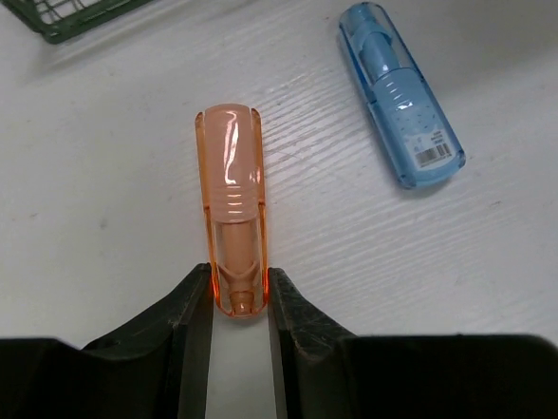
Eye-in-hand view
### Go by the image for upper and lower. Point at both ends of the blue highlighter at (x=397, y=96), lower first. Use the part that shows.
(x=438, y=183) and (x=353, y=5)

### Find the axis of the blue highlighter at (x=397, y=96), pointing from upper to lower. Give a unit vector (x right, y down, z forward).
(0.36, 0.91, -0.19)

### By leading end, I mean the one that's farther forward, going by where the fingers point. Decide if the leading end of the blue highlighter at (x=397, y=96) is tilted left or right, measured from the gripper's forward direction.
left

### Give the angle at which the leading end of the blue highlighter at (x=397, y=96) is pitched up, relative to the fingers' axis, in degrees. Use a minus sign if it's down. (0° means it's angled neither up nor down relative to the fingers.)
30

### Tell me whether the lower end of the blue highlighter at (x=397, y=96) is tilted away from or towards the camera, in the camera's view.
towards

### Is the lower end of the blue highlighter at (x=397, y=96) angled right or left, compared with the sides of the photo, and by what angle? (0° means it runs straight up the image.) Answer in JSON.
{"direction": "right", "degrees": 26}

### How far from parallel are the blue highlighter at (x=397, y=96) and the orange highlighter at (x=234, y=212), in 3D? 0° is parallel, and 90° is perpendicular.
18 degrees

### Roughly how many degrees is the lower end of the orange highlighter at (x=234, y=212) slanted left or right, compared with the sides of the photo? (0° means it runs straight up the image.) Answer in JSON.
{"direction": "right", "degrees": 4}

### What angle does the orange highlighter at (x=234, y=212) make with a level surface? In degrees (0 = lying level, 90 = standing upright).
5 degrees

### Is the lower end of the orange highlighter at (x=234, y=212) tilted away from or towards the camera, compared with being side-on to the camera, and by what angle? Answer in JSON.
{"direction": "towards", "degrees": 5}

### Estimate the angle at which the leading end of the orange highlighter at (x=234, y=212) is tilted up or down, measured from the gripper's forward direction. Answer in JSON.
{"direction": "up", "degrees": 38}

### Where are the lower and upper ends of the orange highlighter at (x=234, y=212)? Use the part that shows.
(x=242, y=318) and (x=226, y=104)

